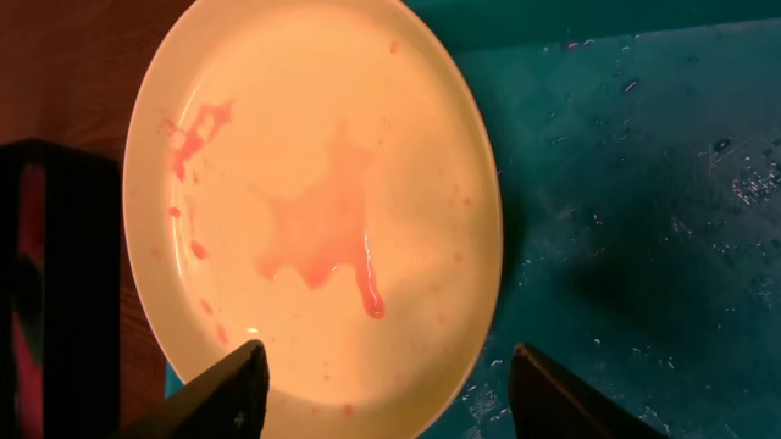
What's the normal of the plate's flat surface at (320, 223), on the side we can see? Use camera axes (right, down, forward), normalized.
[-0.47, 0.11, -0.87]

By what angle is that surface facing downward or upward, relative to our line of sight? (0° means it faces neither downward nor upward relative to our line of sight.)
9 deg downward

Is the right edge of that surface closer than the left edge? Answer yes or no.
yes

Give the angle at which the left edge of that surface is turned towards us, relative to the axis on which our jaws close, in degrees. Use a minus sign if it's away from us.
-28

